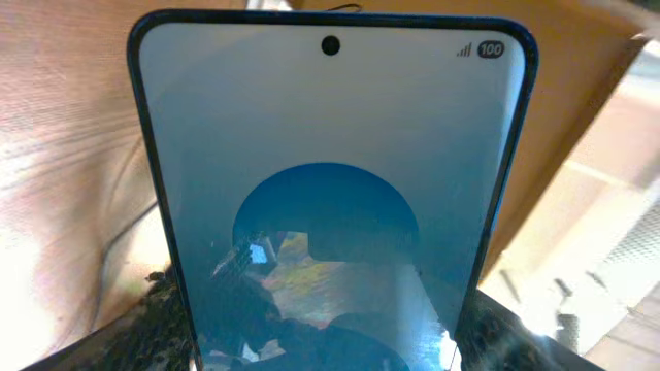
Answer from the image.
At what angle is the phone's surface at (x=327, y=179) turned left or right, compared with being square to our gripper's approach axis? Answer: 0°
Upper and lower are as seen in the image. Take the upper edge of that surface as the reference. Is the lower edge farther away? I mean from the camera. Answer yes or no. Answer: yes
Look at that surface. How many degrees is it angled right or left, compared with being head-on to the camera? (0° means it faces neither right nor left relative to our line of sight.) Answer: 1° left
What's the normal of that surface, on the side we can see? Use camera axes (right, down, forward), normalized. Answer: (-0.01, 0.39, -0.92)
